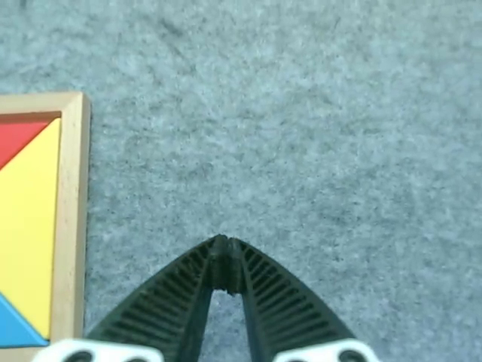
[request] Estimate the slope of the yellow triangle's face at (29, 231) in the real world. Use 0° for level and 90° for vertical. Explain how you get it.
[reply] Normal (right, down, forward): x=-0.02, y=-0.20, z=-0.98
Up: x=-0.03, y=-0.21, z=-0.98
Result: 1°
